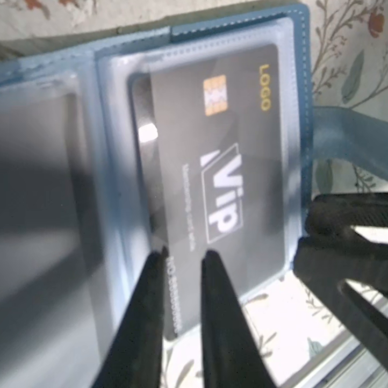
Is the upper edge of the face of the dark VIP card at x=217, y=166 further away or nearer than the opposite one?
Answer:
nearer
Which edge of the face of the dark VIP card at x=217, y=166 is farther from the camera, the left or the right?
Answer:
right
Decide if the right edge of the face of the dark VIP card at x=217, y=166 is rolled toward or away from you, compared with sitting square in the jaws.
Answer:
away
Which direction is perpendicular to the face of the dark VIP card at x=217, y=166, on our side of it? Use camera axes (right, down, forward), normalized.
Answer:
[0.52, 0.39, -0.76]
